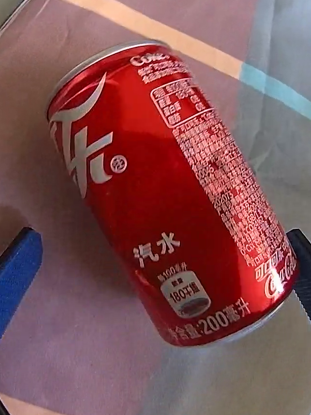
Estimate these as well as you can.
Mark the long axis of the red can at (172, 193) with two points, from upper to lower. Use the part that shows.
(98, 54) and (247, 331)
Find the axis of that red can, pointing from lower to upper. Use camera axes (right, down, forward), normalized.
x=-0.46, y=-0.89, z=0.04
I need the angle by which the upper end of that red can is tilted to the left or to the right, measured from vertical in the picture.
Left by 28°
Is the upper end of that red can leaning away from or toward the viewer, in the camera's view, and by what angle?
Away by 4°
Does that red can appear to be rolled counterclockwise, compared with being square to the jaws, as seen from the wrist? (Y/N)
Y
